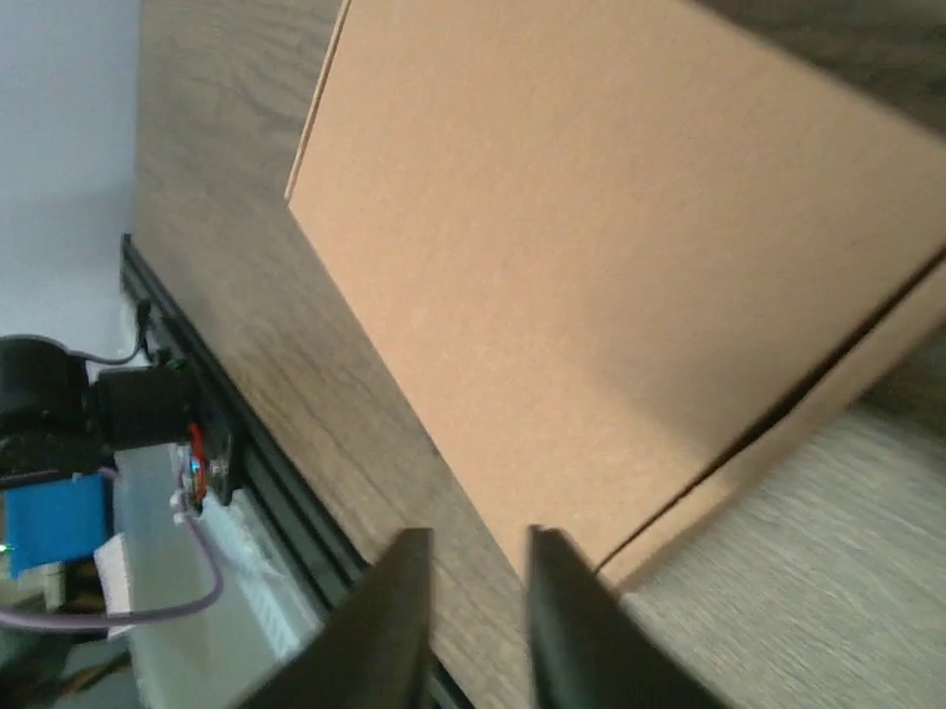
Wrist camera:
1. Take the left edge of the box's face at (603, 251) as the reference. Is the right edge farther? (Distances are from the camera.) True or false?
False.
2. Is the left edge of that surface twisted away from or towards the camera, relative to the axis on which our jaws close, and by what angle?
47 degrees away from the camera.
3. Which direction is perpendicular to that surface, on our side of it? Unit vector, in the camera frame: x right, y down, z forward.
(-0.74, 0.07, -0.67)
